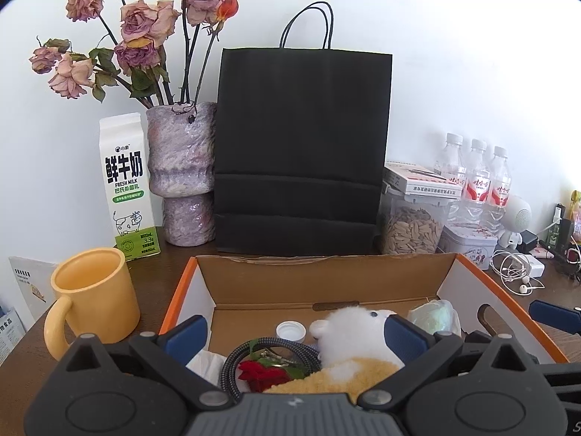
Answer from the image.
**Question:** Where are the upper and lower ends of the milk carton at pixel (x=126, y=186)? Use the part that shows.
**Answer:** (x=121, y=114) and (x=139, y=258)

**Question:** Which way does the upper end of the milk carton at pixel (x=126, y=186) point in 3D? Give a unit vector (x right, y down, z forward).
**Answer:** (0.01, -0.95, -0.31)

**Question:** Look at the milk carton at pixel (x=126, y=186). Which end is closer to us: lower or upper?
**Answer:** upper

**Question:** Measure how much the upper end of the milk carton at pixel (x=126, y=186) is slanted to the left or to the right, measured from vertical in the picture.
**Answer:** 7° left

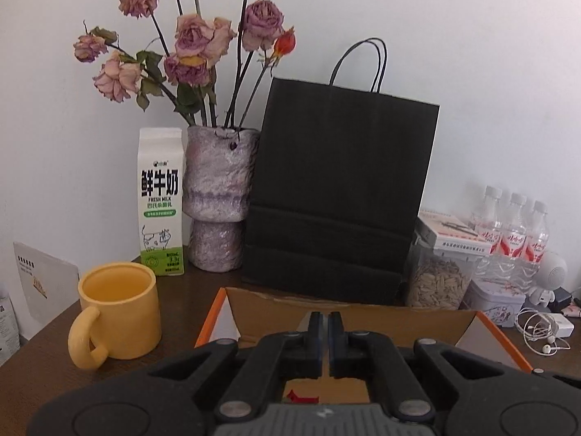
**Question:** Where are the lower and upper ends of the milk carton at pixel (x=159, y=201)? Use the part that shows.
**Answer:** (x=165, y=275) and (x=160, y=127)

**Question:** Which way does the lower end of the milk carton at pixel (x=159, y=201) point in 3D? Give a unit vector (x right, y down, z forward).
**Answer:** (-0.07, 0.96, 0.26)

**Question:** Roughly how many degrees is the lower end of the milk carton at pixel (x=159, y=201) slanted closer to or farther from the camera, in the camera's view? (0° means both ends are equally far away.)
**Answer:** 13° farther

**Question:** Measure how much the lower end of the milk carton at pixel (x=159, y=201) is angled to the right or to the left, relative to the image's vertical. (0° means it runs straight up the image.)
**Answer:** 2° right

